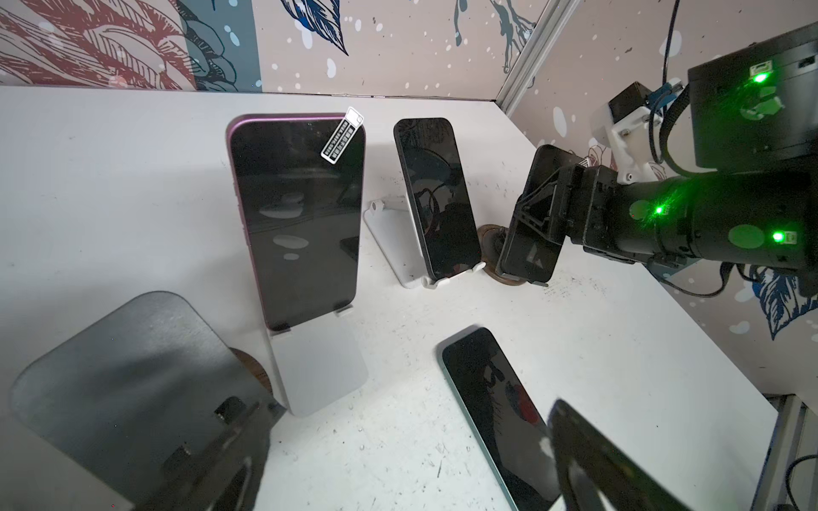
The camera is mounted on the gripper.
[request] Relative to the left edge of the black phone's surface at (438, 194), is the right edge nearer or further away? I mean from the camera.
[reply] further away
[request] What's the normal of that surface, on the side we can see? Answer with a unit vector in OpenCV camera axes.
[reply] x=0.53, y=-0.03, z=-0.85
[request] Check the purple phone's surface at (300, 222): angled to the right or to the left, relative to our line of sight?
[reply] right
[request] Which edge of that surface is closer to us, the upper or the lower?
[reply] upper
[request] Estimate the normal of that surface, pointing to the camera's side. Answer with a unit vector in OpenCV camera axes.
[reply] x=0.55, y=0.59, z=-0.59
